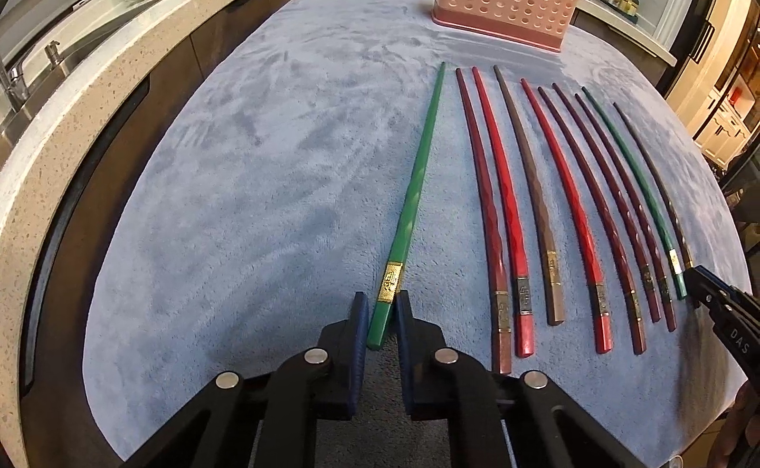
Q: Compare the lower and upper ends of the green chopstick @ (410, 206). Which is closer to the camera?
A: lower
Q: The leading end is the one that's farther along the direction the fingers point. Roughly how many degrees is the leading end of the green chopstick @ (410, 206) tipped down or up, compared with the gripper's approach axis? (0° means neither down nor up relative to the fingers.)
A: up by 43°
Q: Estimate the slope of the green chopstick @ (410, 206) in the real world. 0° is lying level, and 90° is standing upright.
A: 1°
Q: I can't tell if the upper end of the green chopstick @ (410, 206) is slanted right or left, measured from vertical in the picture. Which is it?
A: right
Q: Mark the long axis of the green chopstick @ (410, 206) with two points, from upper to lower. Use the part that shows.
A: (443, 62) and (372, 349)
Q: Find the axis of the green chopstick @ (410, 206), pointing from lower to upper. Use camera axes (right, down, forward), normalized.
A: [0.25, -0.84, 0.48]
